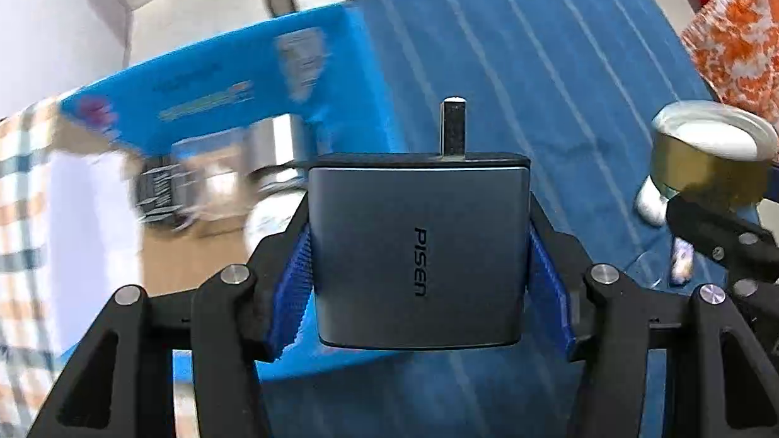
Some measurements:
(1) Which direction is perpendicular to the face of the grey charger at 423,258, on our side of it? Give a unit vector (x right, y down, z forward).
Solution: x=-0.07, y=0.21, z=-0.98
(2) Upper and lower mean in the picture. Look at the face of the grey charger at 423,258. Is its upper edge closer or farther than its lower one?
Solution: Closer
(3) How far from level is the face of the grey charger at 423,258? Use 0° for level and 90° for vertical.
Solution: 19 degrees
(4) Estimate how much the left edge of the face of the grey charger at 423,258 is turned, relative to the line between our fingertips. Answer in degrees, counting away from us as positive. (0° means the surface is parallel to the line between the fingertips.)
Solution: 1
